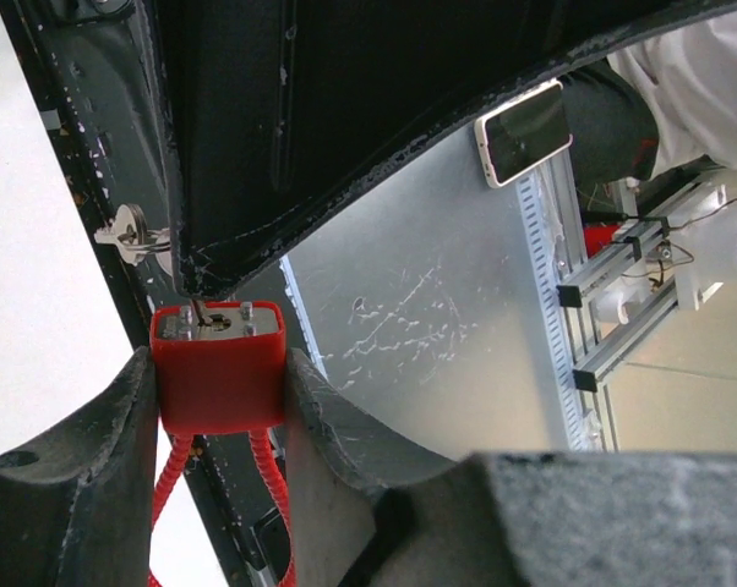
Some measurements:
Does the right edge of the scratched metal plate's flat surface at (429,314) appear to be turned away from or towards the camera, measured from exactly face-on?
Away from the camera
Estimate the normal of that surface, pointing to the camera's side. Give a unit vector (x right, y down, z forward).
(0.70, 0.05, -0.71)
